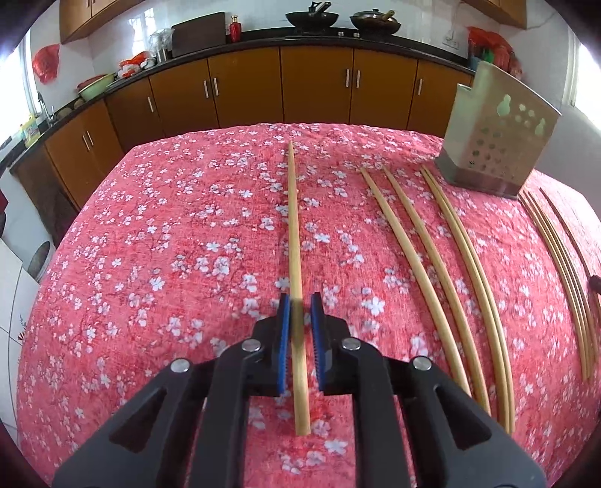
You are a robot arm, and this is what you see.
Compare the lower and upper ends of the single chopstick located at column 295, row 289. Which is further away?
upper
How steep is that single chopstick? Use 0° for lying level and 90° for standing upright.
0°
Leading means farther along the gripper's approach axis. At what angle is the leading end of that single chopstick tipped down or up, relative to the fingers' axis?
up by 36°
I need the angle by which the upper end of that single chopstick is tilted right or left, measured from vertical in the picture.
left by 2°
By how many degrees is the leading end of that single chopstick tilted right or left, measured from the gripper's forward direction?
left by 3°
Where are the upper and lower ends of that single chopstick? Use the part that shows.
column 290, row 141 and column 302, row 435
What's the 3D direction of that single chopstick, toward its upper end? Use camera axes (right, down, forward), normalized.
x=-0.05, y=-0.78, z=0.62
